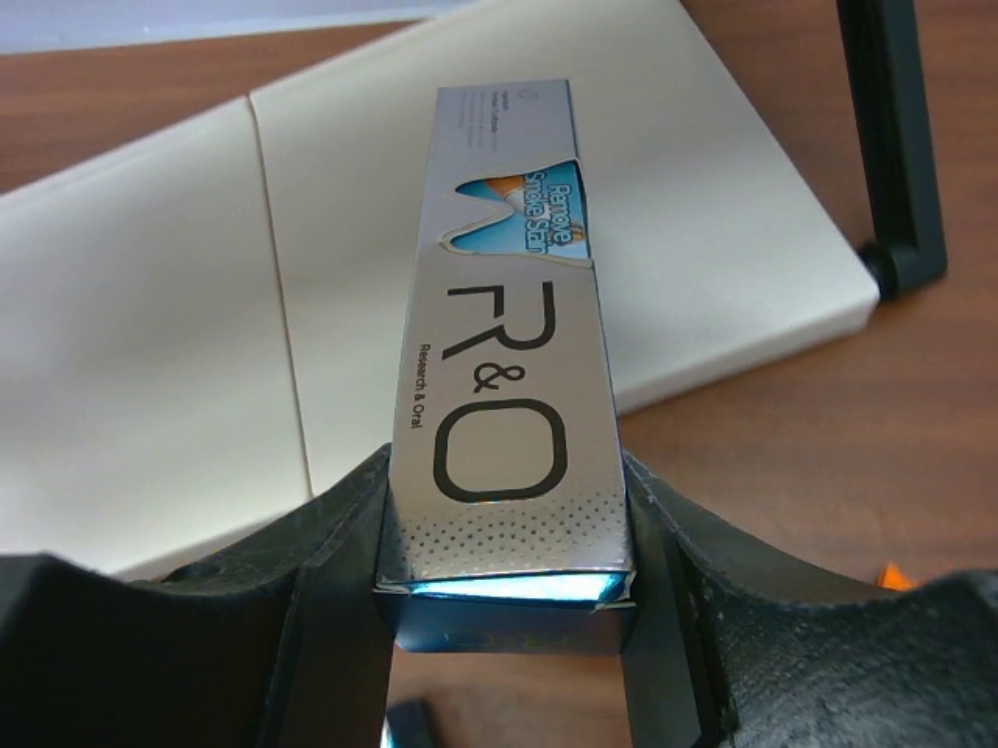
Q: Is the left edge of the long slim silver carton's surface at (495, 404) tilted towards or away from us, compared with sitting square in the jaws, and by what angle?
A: 4 deg away from us.
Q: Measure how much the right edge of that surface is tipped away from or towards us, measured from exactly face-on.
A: 6 deg towards us.
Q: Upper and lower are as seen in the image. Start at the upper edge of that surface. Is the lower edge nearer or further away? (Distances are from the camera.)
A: Nearer.
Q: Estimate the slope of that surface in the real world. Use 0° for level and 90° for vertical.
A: 18 deg.
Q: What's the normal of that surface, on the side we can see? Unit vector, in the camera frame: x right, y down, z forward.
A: [-0.08, -0.64, -0.77]
